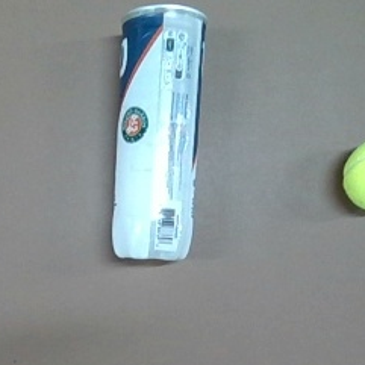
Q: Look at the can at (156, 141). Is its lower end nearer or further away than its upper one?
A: Nearer.
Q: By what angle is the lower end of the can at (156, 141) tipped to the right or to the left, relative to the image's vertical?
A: Left by 3 degrees.
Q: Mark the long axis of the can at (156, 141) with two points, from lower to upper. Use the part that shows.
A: (150, 259) and (162, 5)
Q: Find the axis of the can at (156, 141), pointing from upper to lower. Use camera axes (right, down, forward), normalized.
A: [-0.04, 1.00, -0.07]
